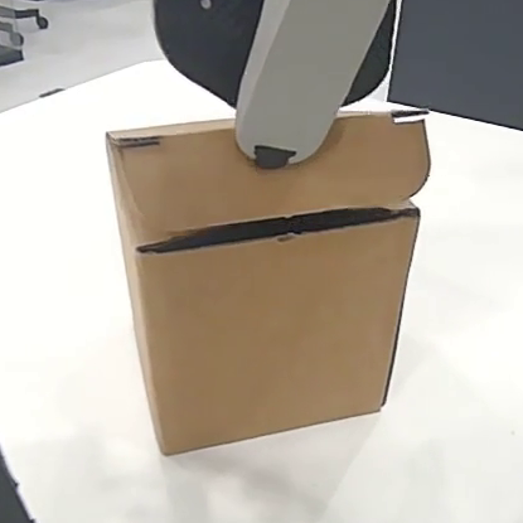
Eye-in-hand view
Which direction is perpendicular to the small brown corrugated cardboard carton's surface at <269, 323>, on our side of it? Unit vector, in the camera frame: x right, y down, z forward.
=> x=0.25, y=0.47, z=-0.85
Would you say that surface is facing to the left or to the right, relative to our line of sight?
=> To the right
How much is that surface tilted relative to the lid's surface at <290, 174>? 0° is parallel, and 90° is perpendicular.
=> 11°
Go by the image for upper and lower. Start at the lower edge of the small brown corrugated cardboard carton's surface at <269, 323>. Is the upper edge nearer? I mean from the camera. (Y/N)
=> Y
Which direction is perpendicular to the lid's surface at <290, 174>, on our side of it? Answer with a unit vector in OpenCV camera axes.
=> x=0.26, y=0.28, z=-0.92
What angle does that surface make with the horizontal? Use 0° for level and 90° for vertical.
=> 76°
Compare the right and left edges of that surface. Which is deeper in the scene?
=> The right edge
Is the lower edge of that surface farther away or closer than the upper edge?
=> Farther away
